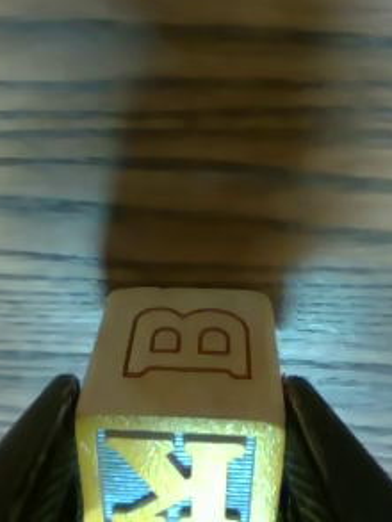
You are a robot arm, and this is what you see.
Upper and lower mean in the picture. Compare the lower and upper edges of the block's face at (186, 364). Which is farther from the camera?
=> upper
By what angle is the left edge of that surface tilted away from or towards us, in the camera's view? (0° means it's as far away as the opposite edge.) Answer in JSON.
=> {"direction": "away", "degrees": 1}
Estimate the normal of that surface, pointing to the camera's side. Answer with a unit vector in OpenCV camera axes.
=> [0.00, -0.81, -0.59]
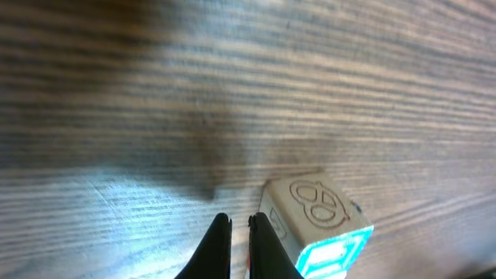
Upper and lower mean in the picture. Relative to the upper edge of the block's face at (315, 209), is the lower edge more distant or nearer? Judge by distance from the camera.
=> nearer
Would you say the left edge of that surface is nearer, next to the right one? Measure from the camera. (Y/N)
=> Y
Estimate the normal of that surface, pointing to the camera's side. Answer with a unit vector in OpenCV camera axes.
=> [0.12, -0.81, -0.58]
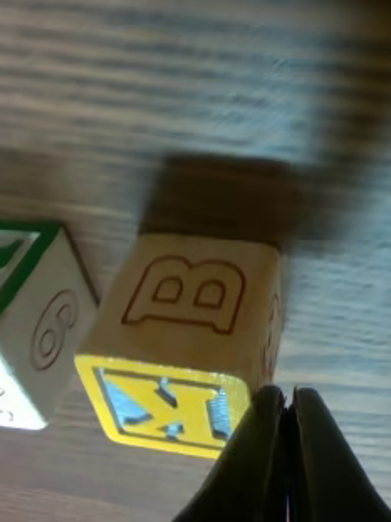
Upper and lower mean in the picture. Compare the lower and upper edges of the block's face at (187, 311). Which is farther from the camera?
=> upper
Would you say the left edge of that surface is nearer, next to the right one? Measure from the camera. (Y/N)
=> N
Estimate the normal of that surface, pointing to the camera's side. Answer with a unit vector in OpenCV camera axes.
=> [-0.12, -0.66, -0.74]
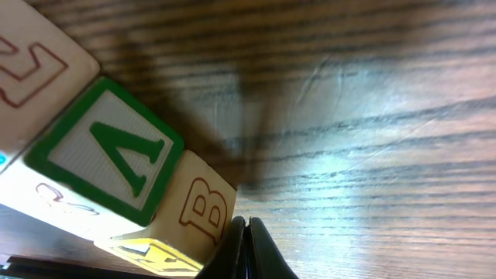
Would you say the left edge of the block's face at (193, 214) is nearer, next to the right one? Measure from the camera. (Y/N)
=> Y
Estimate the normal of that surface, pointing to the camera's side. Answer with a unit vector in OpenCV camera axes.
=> [0.74, -0.24, -0.63]
